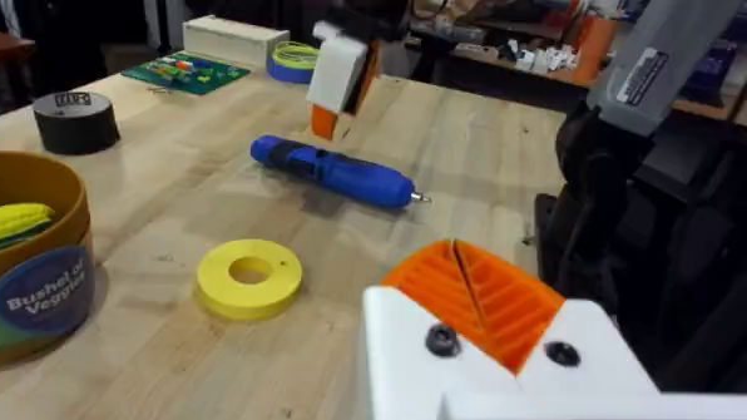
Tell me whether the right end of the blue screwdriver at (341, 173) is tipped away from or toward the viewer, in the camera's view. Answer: toward
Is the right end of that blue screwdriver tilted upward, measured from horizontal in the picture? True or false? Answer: false
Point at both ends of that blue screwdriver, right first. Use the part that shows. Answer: (429, 202) and (252, 143)
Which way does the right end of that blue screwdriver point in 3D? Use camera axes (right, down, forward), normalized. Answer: x=0.91, y=0.32, z=-0.27
